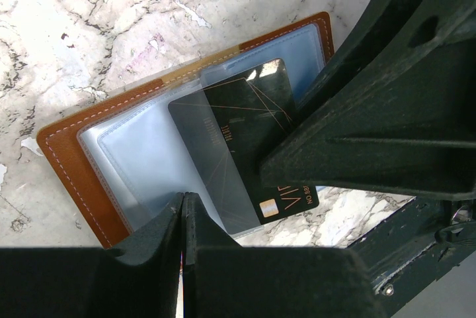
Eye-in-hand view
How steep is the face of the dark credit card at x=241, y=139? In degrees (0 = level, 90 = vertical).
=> 20°
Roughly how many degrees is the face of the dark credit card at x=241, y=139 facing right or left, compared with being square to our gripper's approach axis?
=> 4° right
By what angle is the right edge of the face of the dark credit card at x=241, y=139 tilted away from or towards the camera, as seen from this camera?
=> 13° away from the camera
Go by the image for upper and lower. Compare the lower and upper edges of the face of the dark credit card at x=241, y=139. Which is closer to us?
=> the upper edge
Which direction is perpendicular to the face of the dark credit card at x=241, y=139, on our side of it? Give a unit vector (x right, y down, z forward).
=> (0.19, 0.42, -0.88)
